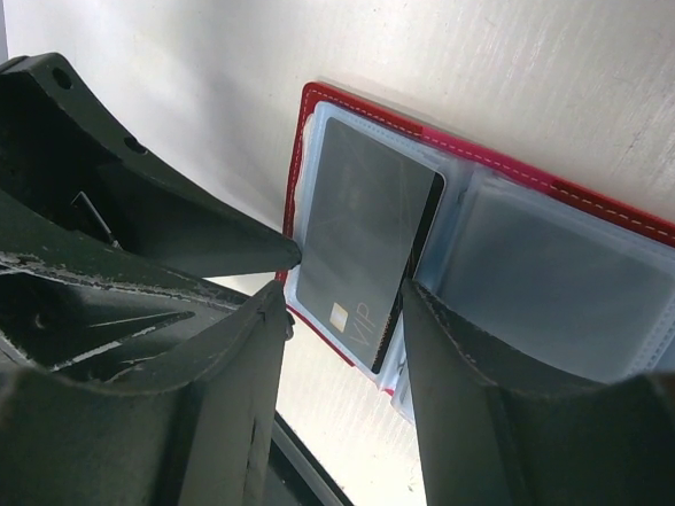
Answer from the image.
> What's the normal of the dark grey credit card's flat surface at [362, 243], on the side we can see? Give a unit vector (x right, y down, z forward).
x=-0.71, y=0.20, z=-0.68
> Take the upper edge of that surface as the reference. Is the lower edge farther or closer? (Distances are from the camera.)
Farther.
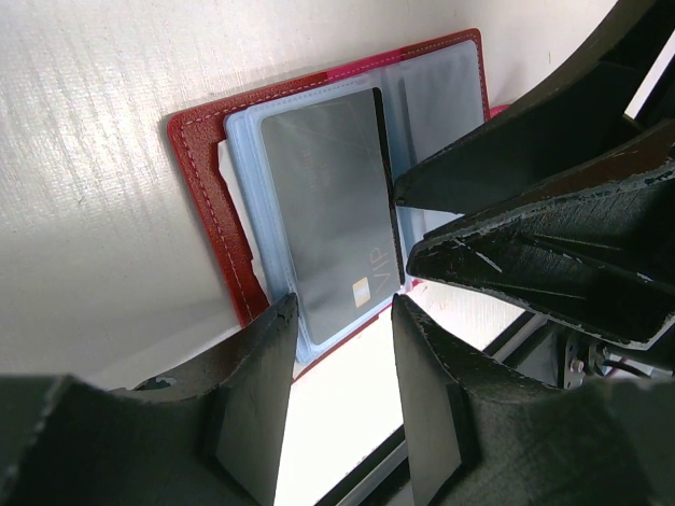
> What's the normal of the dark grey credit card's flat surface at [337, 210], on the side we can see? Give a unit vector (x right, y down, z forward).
x=0.64, y=0.19, z=-0.74
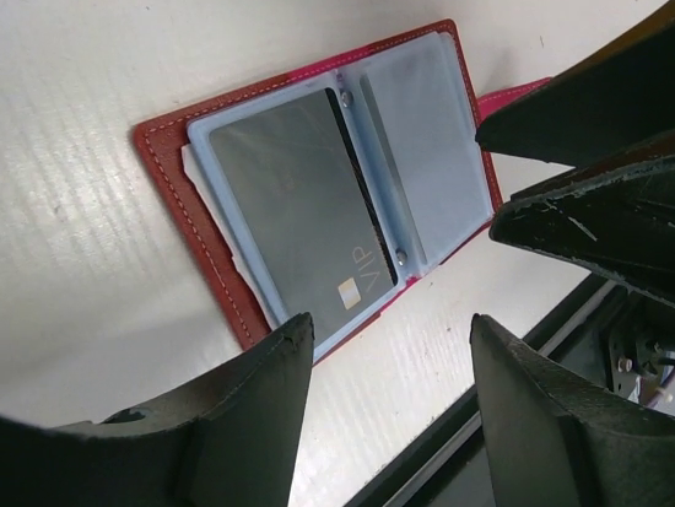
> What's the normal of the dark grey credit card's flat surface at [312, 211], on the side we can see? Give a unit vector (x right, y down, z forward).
x=0.59, y=0.05, z=-0.80
